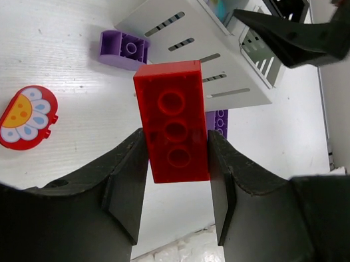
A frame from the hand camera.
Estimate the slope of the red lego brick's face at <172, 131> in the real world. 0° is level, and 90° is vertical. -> 54°
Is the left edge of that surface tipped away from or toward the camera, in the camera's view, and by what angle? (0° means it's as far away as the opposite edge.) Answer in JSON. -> {"direction": "away", "degrees": 8}
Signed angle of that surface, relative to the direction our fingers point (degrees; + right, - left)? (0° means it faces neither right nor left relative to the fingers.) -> -4
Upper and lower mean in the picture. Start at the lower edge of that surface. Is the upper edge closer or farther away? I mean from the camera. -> closer
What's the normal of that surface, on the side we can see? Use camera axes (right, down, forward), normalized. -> x=-0.10, y=0.55, z=-0.83
